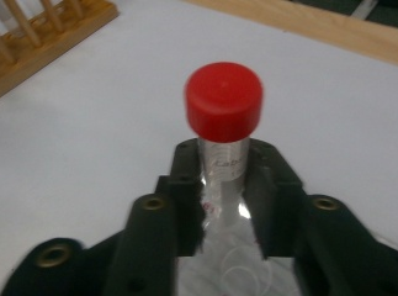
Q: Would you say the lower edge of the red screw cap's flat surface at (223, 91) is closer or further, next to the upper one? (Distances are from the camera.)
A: Closer
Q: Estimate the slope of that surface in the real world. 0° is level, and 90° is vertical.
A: 5°
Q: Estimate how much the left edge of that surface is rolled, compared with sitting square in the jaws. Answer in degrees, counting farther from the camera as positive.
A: 4
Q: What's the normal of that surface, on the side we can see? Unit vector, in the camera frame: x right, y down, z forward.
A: [-0.06, -0.48, -0.87]
